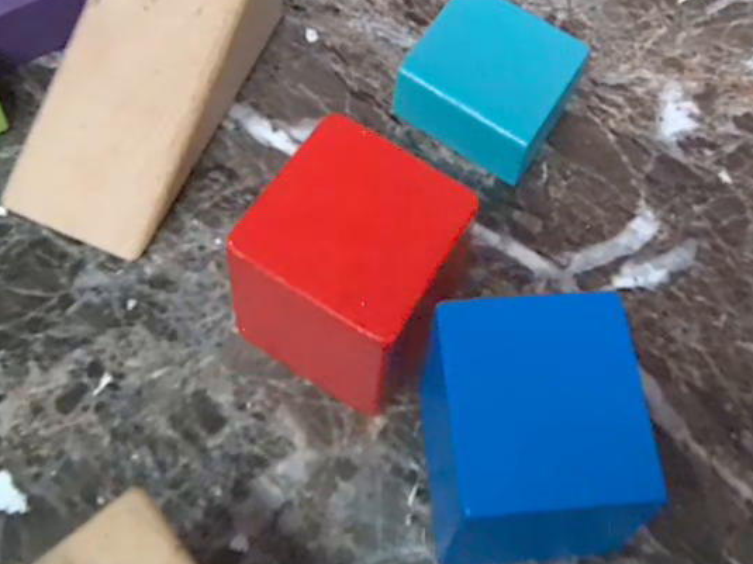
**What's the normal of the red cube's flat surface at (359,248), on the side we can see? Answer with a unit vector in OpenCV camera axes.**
[0.04, -0.44, -0.89]

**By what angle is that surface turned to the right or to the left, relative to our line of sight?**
2° right.

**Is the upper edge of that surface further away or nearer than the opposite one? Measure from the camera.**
Further away.

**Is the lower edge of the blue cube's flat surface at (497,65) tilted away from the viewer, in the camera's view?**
No.

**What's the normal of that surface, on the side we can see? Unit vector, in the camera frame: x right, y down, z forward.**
[0.04, -0.44, -0.90]

